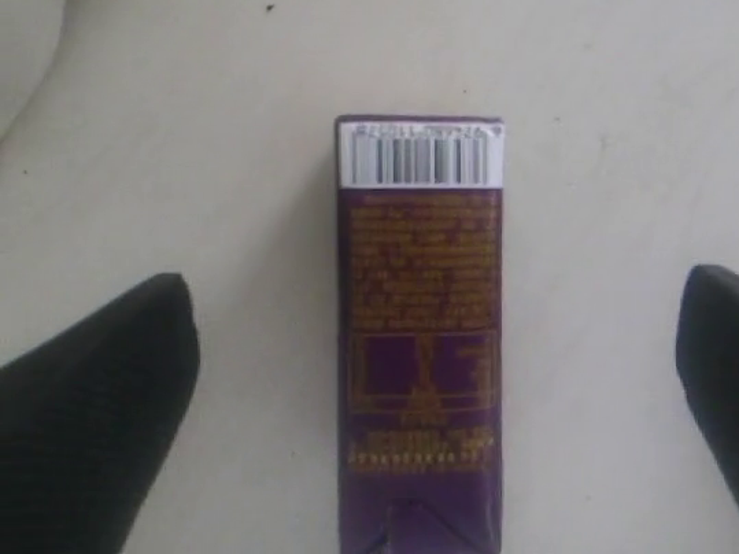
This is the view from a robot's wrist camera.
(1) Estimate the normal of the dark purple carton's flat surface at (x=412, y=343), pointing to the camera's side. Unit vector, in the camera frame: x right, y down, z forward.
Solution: x=-0.03, y=0.13, z=-0.99
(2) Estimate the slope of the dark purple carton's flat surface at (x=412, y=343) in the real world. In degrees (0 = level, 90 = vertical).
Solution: 1°
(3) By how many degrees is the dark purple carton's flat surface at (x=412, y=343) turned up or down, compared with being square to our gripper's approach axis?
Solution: 20° up
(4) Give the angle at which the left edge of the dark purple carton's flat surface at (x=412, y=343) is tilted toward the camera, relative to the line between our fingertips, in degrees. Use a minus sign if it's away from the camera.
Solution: 4
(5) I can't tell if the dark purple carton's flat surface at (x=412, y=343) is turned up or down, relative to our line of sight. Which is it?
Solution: down
